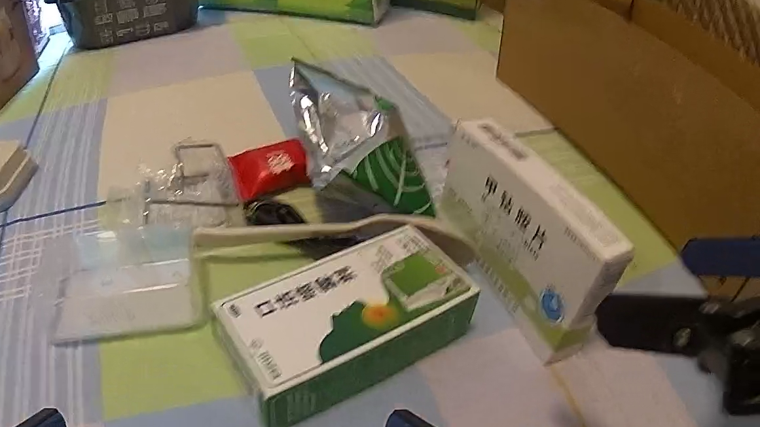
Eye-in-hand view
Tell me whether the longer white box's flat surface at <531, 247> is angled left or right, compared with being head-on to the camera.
left
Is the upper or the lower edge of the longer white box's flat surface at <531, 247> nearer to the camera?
upper
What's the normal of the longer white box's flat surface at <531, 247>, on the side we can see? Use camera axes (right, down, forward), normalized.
[-0.88, 0.16, -0.45]
